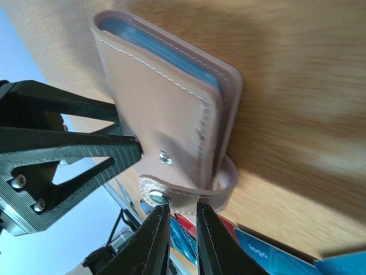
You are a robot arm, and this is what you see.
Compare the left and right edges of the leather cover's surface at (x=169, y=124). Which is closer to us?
right

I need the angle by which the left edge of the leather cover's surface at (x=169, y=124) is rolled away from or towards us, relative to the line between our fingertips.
away by 45°

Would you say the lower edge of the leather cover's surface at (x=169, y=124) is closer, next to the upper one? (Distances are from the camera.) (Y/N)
N

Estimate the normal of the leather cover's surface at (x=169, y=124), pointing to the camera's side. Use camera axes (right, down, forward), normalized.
x=-0.71, y=0.53, z=-0.47

